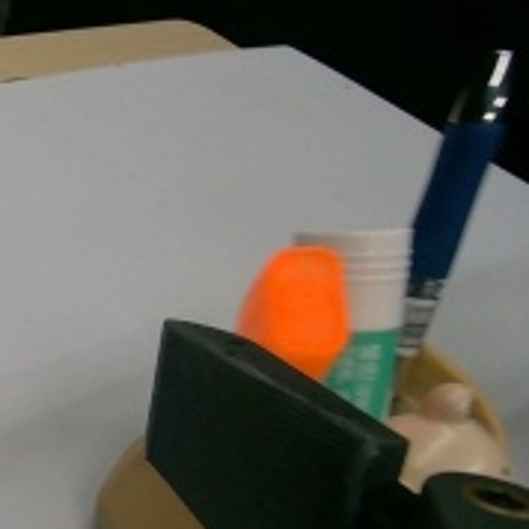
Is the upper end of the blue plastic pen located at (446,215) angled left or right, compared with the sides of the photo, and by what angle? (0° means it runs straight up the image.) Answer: right by 17°
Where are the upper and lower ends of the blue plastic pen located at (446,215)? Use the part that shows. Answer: (499,51) and (402,358)
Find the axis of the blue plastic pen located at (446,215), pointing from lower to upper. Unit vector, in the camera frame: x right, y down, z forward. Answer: x=0.15, y=-0.97, z=-0.16
